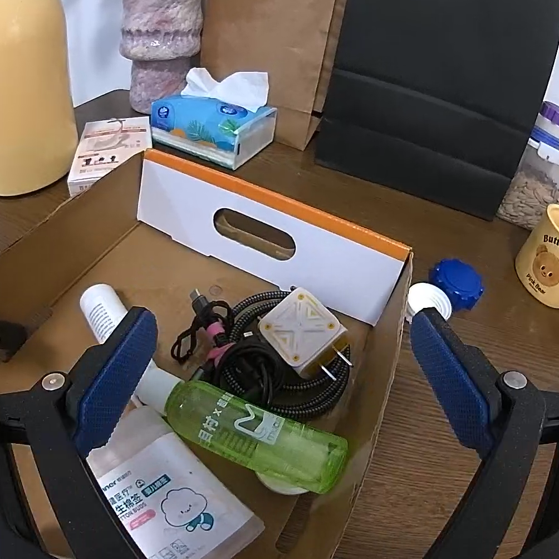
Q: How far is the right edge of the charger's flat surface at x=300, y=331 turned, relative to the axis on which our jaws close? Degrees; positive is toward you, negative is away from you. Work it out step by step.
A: Normal (right, down, forward): [-0.29, -0.43, -0.86]
Line between the fingertips: [1.00, 0.00, -0.01]
Result: 16
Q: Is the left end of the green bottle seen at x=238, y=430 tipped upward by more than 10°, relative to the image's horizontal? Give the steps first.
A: Ends: left x=142, y=375; right x=341, y=472
Result: Yep
